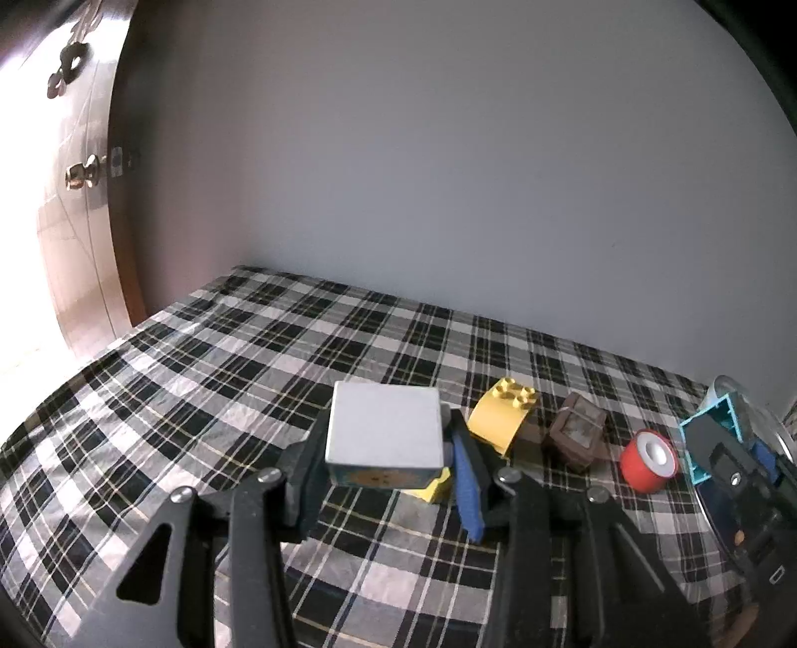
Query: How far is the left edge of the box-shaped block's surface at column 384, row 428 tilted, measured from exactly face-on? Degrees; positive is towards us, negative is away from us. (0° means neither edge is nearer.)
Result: 2
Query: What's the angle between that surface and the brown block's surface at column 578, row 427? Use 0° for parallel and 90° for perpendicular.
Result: 15°
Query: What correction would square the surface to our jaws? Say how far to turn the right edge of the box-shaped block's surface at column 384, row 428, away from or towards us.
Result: turn it towards us by 2°
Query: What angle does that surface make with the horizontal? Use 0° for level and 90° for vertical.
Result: 16°
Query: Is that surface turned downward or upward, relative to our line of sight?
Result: up
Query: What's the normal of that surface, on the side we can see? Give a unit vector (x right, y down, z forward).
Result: x=0.06, y=-0.71, z=-0.70
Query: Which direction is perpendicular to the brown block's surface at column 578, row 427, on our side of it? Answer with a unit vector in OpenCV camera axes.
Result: x=0.14, y=-0.86, z=-0.49
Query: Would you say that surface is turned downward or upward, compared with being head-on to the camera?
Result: up
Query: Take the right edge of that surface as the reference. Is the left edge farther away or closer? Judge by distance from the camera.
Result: closer
